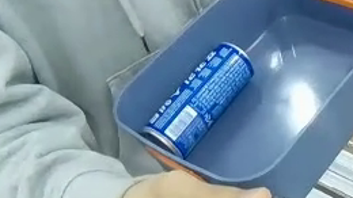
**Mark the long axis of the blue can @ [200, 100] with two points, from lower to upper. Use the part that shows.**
[160, 149] and [242, 51]

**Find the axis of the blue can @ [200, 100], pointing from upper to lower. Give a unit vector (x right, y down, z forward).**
(-0.61, 0.71, -0.35)

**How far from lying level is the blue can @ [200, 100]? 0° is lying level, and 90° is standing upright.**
1 degree

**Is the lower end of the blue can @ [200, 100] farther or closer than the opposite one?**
closer

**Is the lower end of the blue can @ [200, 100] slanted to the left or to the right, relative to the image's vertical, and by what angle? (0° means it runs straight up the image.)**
40 degrees left

